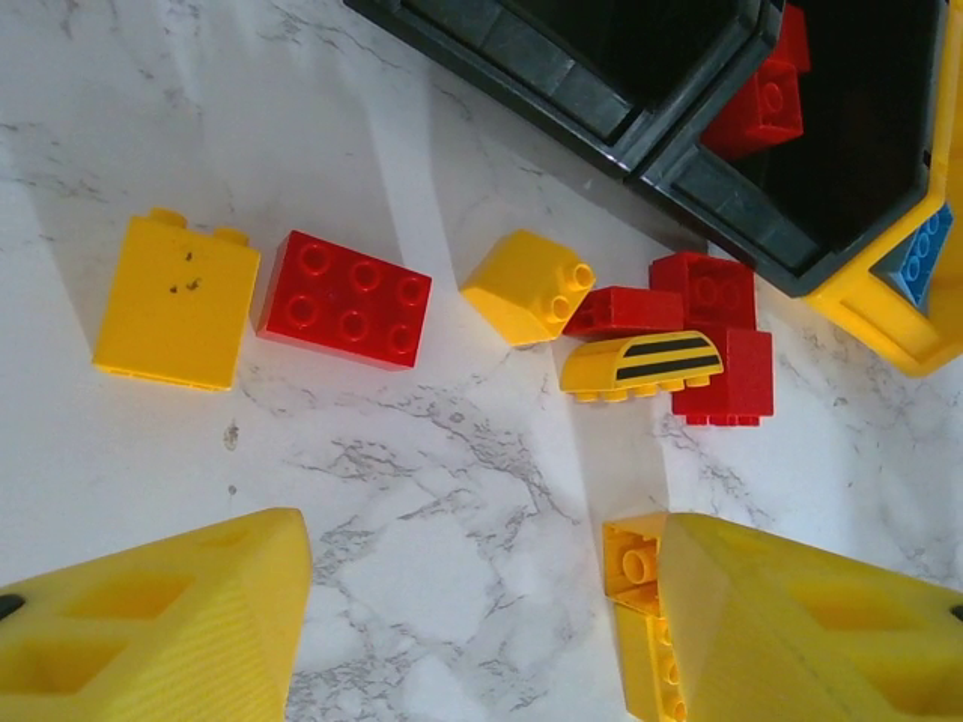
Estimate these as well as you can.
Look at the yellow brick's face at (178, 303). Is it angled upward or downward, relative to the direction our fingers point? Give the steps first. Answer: Normal (right, down, forward): x=0.48, y=-0.05, z=-0.87
Fingers: x=0.02, y=-0.50, z=0.87
Result: up
